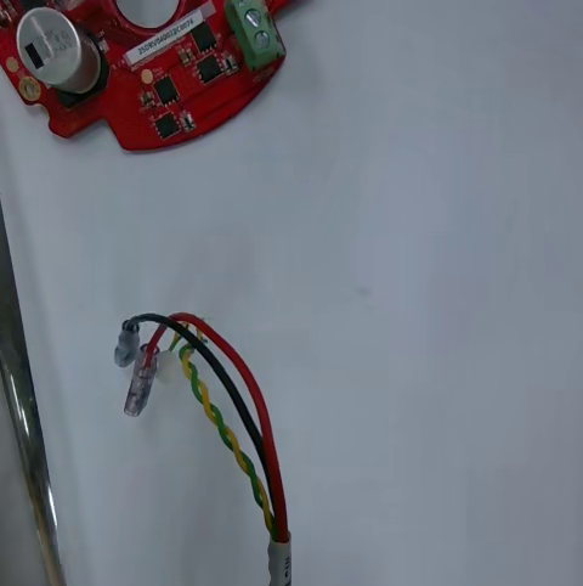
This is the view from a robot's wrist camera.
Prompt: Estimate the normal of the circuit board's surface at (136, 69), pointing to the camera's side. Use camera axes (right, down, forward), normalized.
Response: [0.02, 0.20, -0.98]

